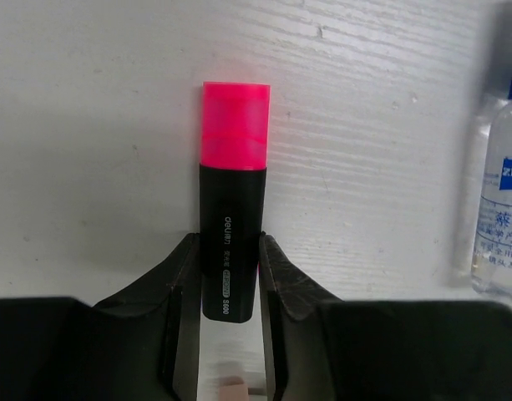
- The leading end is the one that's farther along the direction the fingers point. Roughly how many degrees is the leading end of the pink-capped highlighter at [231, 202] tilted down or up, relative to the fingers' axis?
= 56 deg up.
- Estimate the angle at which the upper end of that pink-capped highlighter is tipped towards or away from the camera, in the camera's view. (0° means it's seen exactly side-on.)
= 19 deg towards.
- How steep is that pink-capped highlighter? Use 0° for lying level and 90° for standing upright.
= 0 deg.
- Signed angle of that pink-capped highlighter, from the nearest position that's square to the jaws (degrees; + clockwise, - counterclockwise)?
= 3
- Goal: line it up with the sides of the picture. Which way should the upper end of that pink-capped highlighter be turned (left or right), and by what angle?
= Turn it 1 deg left.
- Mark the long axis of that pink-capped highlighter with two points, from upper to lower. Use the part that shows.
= [233, 83] and [229, 322]
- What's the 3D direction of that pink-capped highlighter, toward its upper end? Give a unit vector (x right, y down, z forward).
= x=0.04, y=-0.96, z=-0.28
